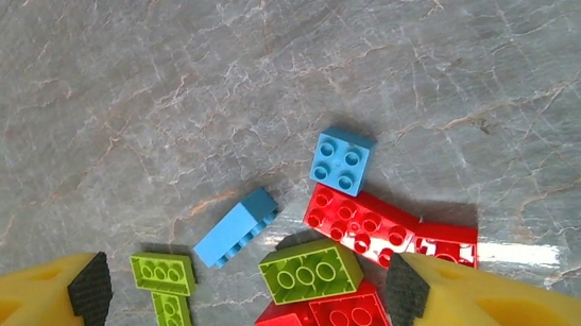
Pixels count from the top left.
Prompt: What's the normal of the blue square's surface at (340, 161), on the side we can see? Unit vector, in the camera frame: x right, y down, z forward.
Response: (-0.41, 0.27, -0.87)

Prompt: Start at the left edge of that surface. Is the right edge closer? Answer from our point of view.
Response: yes

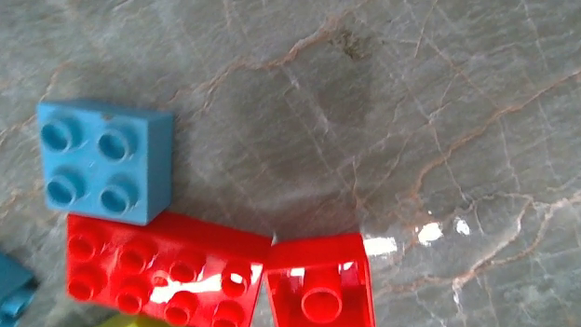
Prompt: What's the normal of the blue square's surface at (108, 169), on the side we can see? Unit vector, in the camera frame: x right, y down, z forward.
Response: (-0.09, 0.19, -0.98)

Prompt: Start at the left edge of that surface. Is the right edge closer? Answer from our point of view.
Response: yes

